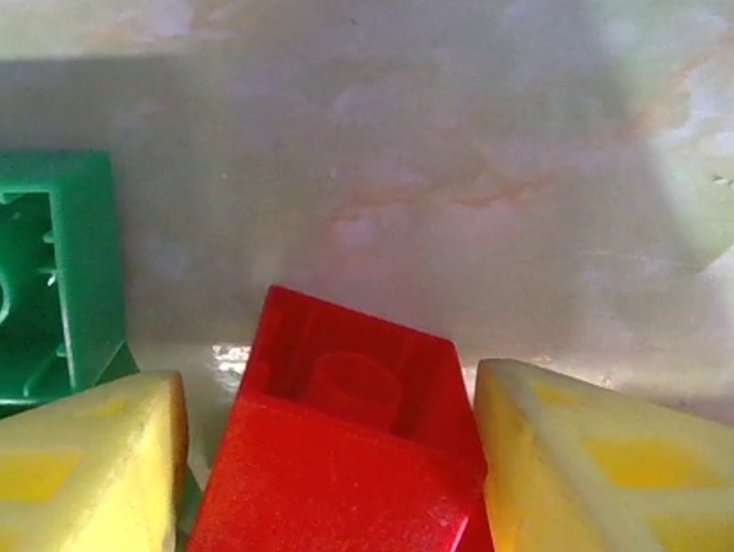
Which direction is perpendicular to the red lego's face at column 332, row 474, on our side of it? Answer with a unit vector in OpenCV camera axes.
[0.04, 0.22, -0.98]
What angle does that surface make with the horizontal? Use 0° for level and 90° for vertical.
10°.
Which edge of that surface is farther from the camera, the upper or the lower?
Lower.
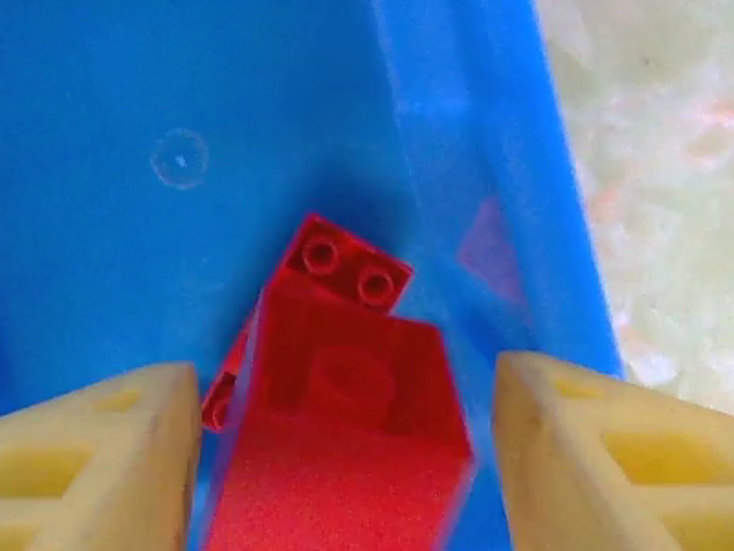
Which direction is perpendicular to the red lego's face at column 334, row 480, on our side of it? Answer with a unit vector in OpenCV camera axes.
[0.02, 0.44, -0.90]
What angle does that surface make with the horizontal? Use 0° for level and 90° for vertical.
13°.
